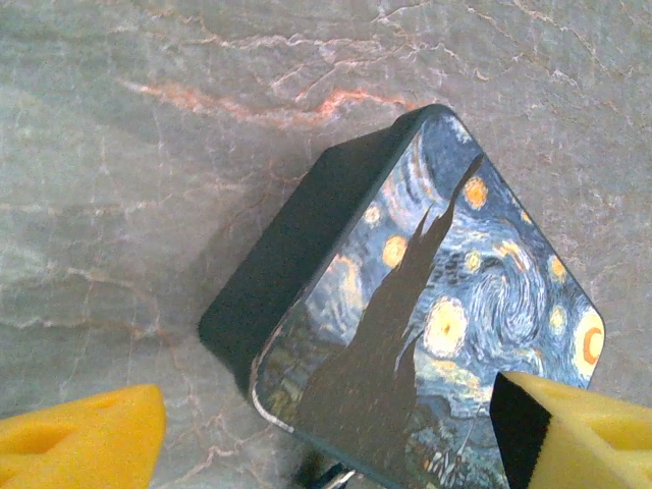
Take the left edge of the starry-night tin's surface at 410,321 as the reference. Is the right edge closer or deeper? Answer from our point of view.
Deeper.
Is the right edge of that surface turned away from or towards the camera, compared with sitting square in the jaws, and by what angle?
31° away.
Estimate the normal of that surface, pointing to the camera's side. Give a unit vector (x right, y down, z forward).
[0.51, 0.04, -0.86]
